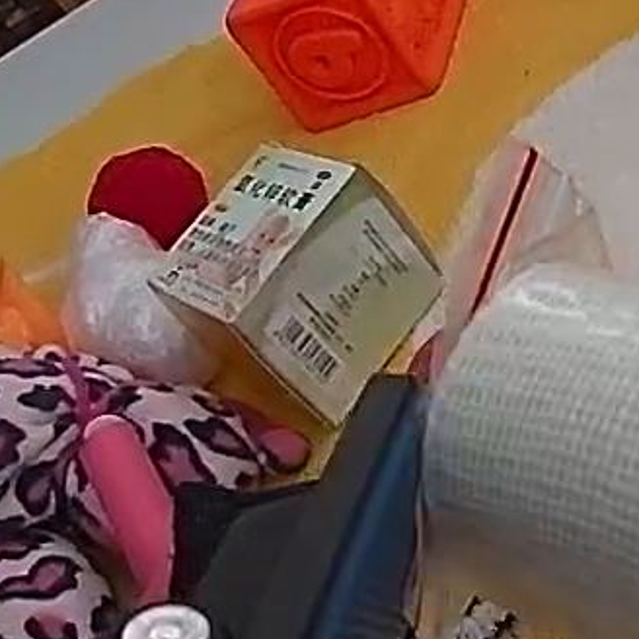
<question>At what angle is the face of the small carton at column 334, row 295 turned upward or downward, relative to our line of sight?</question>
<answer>14° downward</answer>
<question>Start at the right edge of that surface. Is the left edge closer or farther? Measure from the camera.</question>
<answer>closer</answer>
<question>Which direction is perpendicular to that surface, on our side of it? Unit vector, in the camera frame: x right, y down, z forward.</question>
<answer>[0.55, 0.22, -0.81]</answer>
